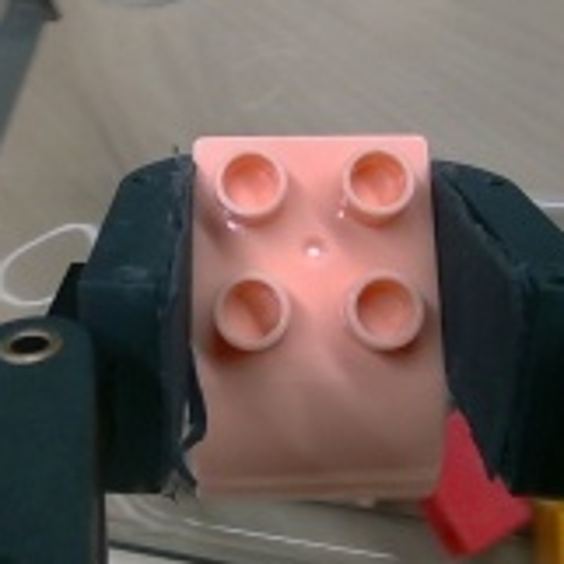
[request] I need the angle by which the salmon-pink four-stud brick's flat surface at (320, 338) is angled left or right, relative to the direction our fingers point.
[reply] 5 degrees left.
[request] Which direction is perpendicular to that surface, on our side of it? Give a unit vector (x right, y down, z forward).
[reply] (-0.01, -0.10, -0.99)
